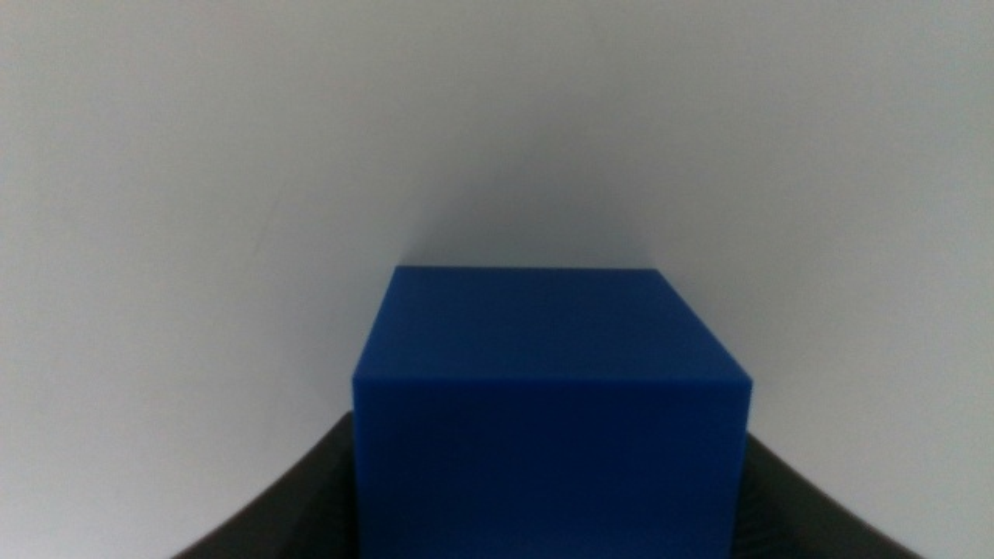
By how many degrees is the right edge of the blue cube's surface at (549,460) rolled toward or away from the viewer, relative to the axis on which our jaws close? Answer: 2° away.
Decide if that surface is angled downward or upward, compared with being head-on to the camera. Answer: Down.
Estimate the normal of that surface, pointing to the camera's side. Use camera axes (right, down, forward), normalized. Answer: x=0.03, y=0.21, z=-0.98
